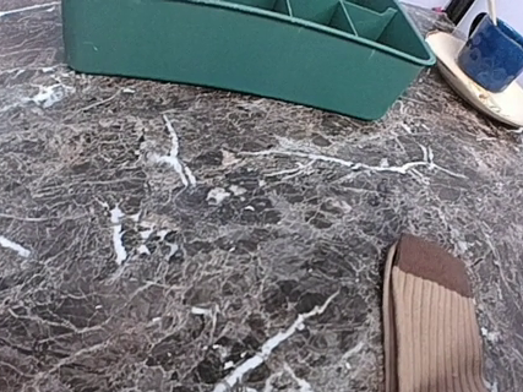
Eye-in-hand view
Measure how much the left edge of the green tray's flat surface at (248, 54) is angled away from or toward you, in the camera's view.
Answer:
Toward me by 1 degree
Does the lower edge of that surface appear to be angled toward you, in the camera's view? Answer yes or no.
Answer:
No
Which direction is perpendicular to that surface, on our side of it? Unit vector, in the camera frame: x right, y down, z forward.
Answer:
x=0.04, y=0.84, z=-0.55
